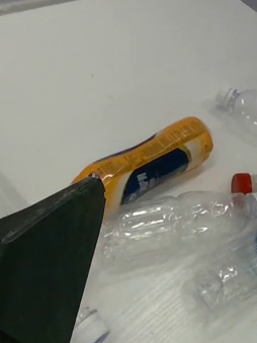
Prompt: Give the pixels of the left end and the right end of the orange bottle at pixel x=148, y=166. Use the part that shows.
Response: x=81, y=201 and x=210, y=133

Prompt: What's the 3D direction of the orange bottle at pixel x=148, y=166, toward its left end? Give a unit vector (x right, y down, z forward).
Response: [-0.81, 0.42, -0.42]

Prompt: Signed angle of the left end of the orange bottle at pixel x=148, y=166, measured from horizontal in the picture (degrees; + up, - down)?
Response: -28

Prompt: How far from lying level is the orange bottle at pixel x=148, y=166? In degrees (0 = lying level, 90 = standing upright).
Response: 0°

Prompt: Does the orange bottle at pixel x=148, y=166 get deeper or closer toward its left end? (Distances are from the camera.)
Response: closer

